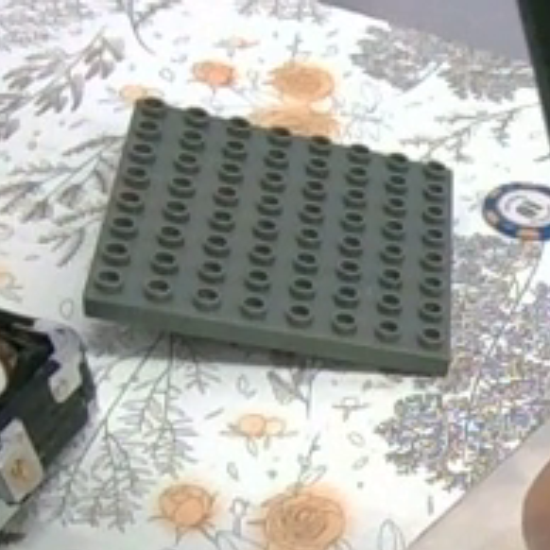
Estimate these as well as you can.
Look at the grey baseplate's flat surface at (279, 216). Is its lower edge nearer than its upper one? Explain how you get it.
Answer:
Normal (right, down, forward): [0.07, -0.78, -0.62]
Result: yes
